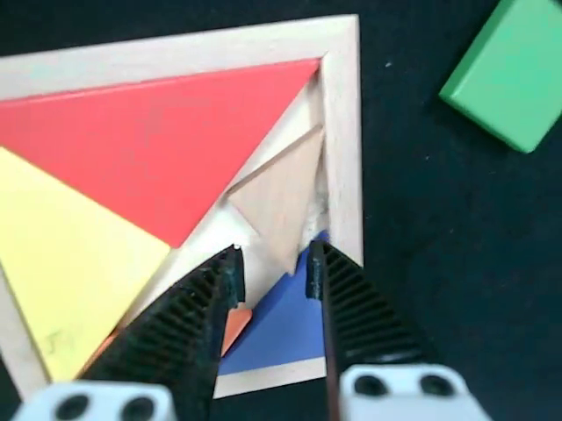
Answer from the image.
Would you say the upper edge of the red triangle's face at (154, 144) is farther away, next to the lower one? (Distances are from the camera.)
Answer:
No.
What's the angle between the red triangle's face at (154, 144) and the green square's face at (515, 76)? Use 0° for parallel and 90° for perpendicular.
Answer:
0 degrees.
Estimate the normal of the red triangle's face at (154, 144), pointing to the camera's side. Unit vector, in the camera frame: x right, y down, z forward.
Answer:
(0.16, 0.37, -0.91)
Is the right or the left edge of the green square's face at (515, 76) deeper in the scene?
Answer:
Right.
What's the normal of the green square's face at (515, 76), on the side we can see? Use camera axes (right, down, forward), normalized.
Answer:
(0.16, 0.37, -0.92)
